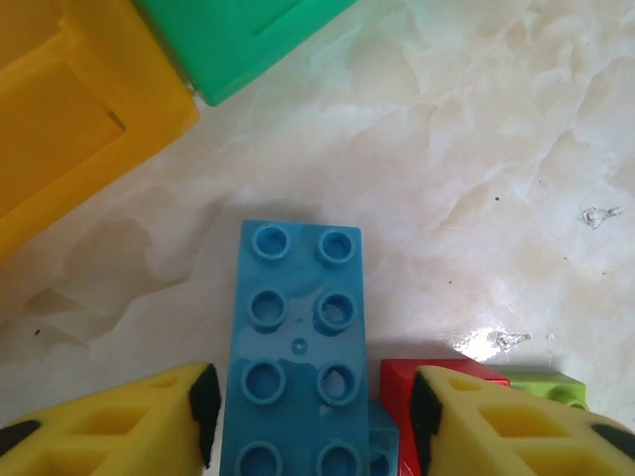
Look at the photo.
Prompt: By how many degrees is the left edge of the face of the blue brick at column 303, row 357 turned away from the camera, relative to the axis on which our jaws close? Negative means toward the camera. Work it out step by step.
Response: Normal (right, down, forward): (0.12, -0.41, -0.91)
Line between the fingertips: (1.00, 0.01, 0.01)
Result: -6

